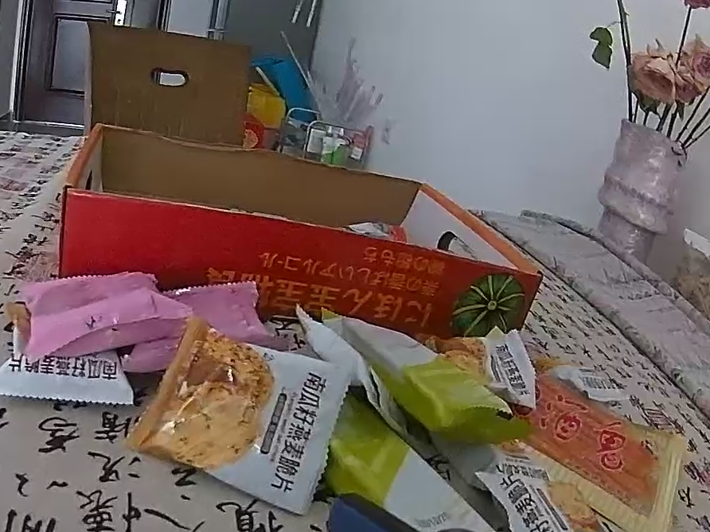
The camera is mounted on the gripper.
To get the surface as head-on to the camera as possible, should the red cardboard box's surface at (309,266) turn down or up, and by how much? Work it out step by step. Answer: Normal (right, down, forward): x=0.28, y=0.44, z=-0.85
Result: turn it up by 27°
